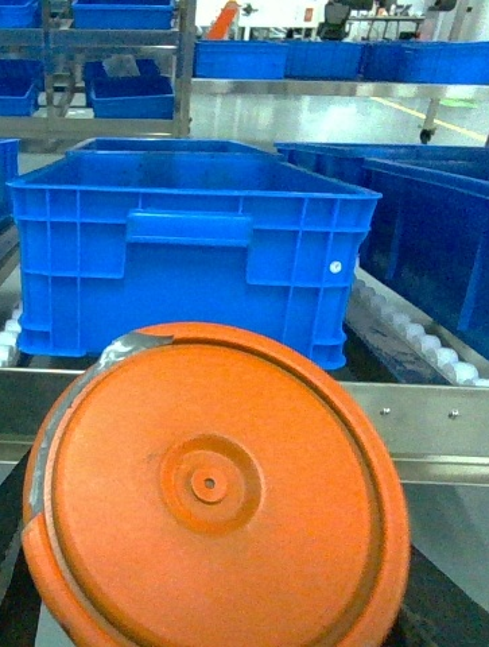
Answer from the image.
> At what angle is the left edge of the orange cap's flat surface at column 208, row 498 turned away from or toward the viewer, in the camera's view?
10° toward the viewer
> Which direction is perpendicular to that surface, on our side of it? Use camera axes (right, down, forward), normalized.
(0.23, -0.28, -0.93)
